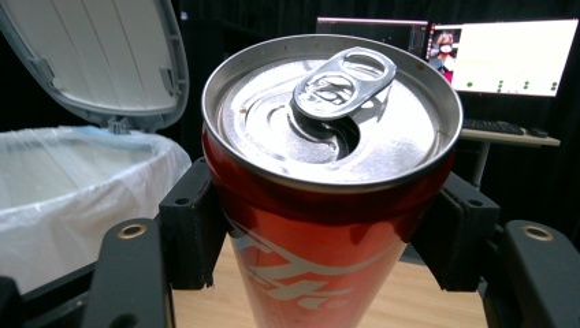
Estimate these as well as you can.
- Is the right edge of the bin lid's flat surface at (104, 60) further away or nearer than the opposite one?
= nearer
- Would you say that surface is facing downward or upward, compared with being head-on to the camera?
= downward
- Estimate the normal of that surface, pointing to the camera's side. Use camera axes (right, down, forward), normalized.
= [-0.20, 0.59, -0.78]
